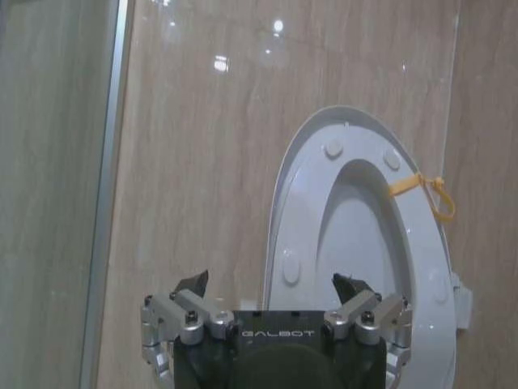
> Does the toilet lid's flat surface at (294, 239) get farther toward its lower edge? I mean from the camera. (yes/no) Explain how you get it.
Normal (right, down, forward): (0.14, -0.34, -0.93)
Result: no
